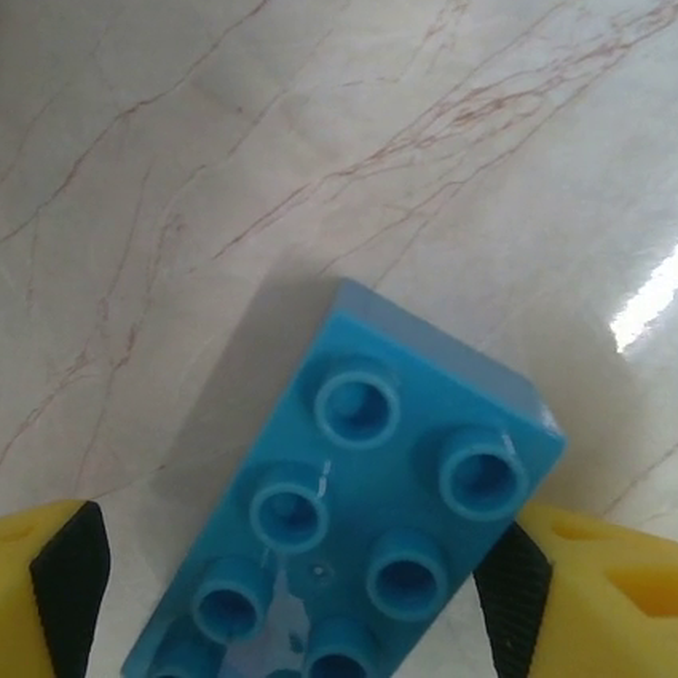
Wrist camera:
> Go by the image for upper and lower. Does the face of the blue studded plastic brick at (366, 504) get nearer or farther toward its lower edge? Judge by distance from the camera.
Farther
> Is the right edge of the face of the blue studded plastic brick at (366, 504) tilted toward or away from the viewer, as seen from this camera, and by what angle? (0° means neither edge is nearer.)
Toward the viewer by 3°
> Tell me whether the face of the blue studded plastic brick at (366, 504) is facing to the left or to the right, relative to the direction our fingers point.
To the left
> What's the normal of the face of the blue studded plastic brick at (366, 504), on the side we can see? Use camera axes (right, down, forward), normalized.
x=-0.08, y=0.29, z=-0.95
